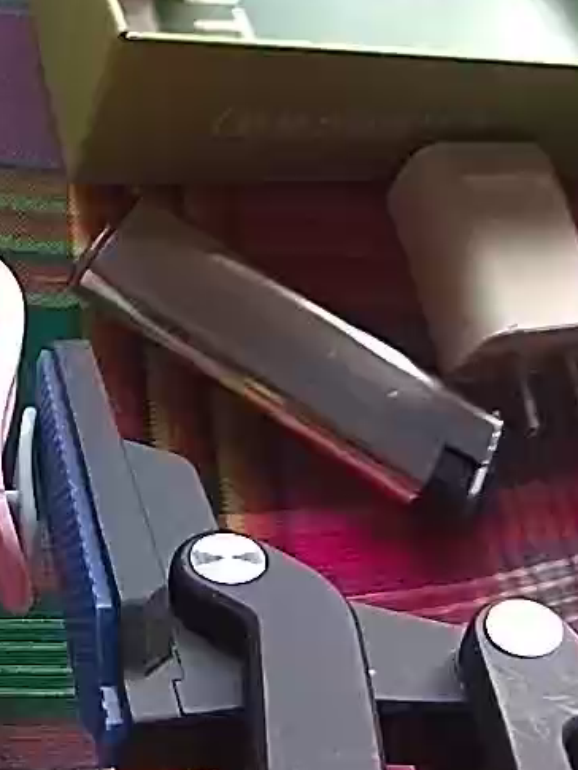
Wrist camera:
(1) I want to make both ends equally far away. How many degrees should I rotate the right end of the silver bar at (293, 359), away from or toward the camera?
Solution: Turn it toward the camera by 6°
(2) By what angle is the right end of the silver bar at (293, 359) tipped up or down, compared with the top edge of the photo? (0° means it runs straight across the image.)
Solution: Down by 33°
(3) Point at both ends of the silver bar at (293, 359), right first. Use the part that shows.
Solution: (487, 485) and (98, 231)
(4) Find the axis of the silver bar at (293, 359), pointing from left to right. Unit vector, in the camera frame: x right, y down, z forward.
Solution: [0.83, 0.55, 0.11]
